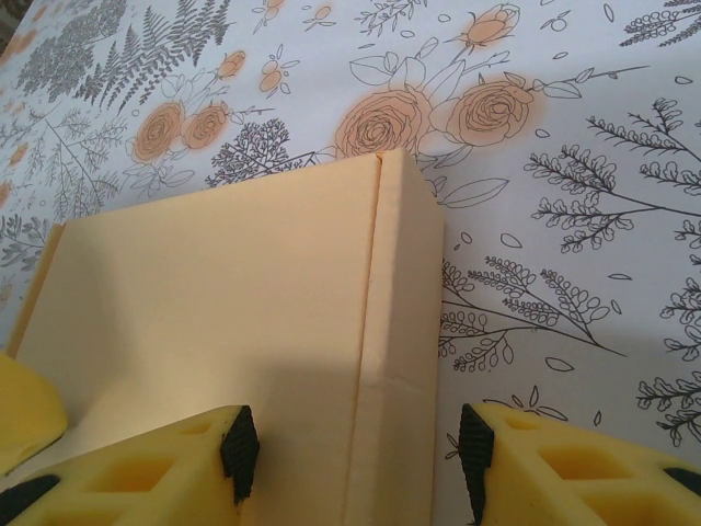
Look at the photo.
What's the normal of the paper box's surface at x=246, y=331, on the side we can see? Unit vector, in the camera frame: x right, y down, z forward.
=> x=-0.46, y=-0.32, z=-0.83
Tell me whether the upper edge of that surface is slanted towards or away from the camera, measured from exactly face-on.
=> Away from the camera.
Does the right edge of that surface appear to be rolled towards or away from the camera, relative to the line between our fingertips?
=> Towards the camera.
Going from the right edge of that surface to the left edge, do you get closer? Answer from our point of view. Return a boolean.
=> False
